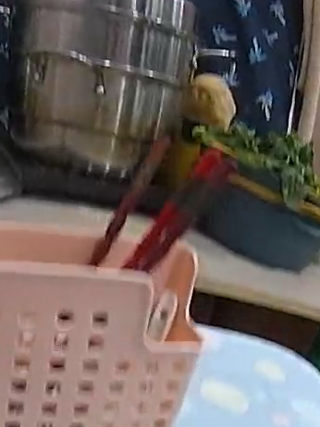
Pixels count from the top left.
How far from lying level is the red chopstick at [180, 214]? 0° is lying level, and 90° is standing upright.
62°

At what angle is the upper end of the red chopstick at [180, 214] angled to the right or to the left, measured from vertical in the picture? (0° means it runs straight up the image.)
38° to the right

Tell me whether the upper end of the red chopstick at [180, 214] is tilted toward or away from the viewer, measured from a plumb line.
Away from the viewer

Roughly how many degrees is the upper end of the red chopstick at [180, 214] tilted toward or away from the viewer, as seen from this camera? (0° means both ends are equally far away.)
3° away from the viewer

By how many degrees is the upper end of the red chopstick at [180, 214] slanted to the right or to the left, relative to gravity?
25° to the right

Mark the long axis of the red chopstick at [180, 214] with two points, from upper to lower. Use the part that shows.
[227, 153] and [132, 275]

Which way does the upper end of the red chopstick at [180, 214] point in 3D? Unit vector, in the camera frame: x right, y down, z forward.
x=0.62, y=-0.78, z=0.02

